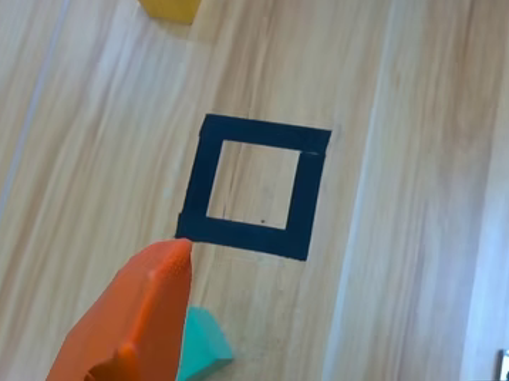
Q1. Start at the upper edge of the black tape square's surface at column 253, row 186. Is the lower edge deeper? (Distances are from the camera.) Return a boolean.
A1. False

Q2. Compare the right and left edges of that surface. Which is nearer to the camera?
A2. The right edge

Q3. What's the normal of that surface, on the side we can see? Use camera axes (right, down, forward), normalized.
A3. [-0.25, -0.28, -0.93]

